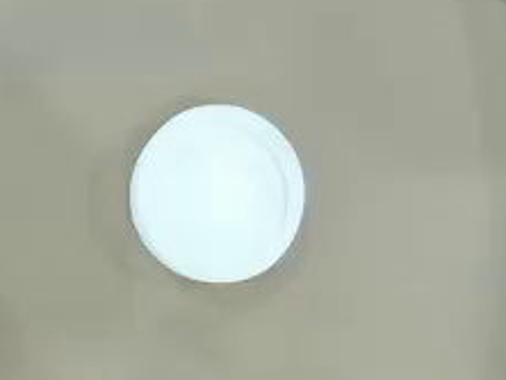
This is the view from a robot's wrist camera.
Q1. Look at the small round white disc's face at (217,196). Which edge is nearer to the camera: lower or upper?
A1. lower

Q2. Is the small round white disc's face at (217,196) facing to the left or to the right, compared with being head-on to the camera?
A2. right

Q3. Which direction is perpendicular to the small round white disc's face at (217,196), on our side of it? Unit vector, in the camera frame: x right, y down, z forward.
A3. x=0.35, y=-0.19, z=-0.92

